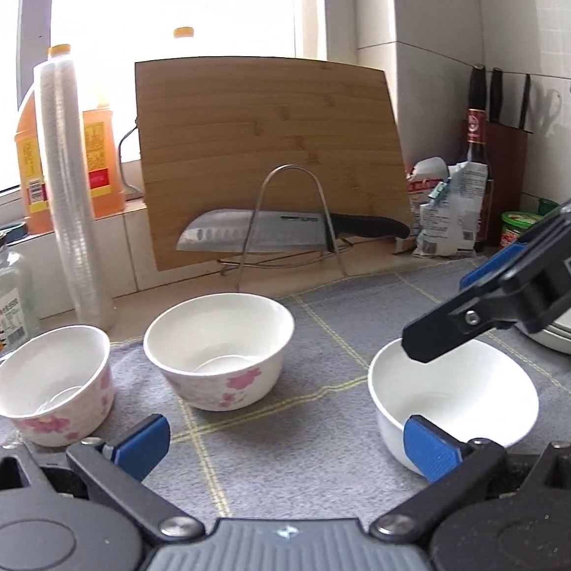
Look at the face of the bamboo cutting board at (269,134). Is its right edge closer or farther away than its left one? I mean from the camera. Farther away
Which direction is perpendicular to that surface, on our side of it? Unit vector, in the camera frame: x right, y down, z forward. [0.40, 0.05, -0.91]
